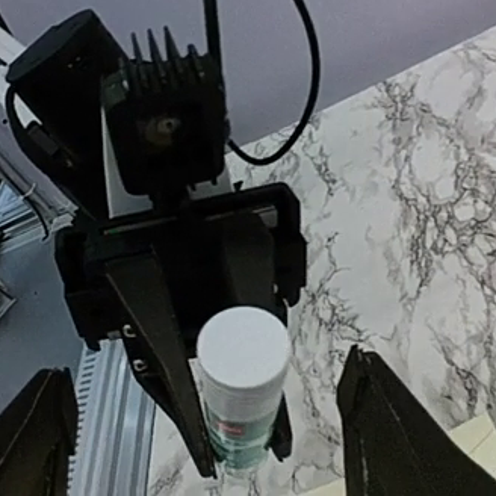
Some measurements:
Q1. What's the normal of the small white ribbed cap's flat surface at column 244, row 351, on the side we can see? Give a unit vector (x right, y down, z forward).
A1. x=-0.05, y=-0.44, z=-0.90

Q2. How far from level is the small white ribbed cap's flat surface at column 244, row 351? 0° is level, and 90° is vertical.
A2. 29 deg.

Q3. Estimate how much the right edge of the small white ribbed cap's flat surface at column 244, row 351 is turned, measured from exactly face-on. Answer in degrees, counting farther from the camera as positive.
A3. -3

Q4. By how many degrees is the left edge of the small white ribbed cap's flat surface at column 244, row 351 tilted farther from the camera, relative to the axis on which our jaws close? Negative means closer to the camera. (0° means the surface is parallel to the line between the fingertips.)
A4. 8

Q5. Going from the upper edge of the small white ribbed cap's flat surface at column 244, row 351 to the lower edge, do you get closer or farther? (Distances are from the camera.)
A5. Closer.

